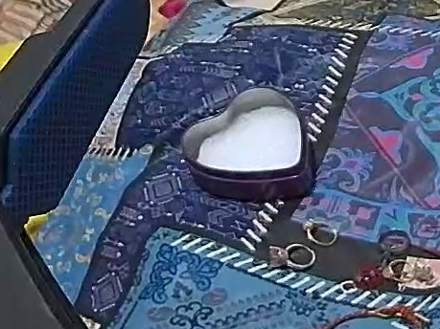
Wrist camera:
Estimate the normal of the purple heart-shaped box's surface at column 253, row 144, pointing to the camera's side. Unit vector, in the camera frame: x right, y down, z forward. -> x=-0.27, y=-0.68, z=-0.68
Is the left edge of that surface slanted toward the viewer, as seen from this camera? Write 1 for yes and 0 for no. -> 0
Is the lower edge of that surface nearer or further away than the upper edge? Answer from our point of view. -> Nearer
